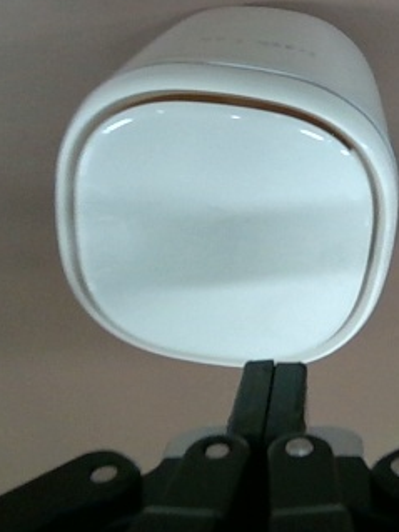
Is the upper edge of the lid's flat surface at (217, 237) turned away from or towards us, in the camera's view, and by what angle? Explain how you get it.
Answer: Normal (right, down, forward): x=-0.19, y=0.56, z=-0.81
Result: 32 degrees towards
